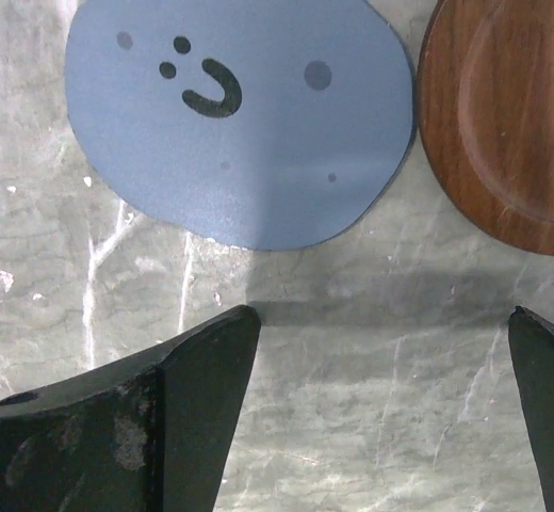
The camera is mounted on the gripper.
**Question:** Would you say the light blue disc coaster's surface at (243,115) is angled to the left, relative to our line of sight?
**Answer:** yes

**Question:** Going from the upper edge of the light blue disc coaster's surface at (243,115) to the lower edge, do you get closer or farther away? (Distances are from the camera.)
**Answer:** farther away

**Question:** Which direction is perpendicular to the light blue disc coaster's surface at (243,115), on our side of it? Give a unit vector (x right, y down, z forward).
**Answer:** (-0.24, 0.47, -0.85)

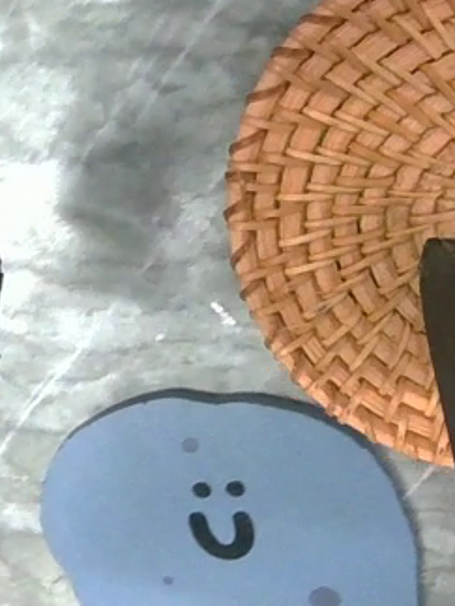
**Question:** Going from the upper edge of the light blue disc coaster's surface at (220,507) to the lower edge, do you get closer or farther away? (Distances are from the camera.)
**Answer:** farther away

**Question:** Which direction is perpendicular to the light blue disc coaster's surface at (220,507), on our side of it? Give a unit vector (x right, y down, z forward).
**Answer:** (-0.15, 0.44, -0.88)

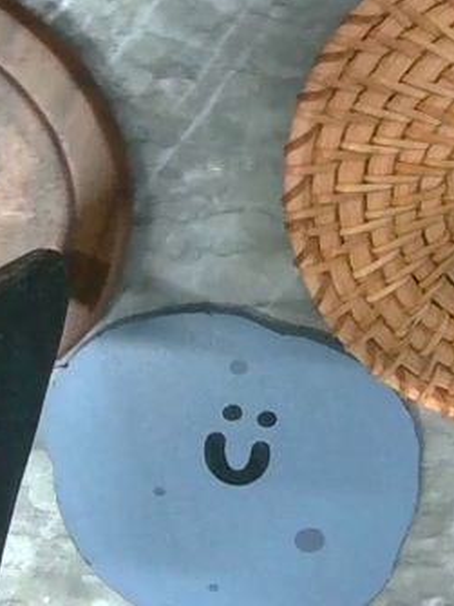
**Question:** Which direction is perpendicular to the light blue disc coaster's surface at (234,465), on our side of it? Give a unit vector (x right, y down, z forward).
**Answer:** (-0.10, 0.46, -0.88)

